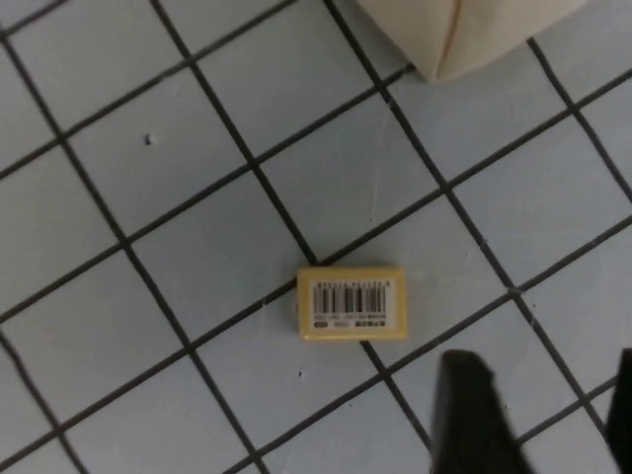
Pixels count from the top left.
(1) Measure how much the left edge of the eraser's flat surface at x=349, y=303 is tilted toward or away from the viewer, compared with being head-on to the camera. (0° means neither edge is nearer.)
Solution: toward by 4°
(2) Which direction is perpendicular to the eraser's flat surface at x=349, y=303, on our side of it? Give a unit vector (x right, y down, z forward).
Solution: x=0.02, y=-0.01, z=-1.00
